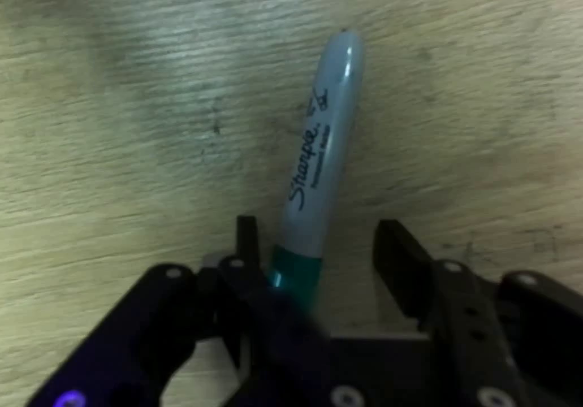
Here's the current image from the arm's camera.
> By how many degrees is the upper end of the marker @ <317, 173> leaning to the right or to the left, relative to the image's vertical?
12° right
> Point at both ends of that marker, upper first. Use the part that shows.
<347, 31> and <288, 304>
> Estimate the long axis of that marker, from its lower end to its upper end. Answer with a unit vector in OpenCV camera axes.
(0.20, -0.98, -0.07)
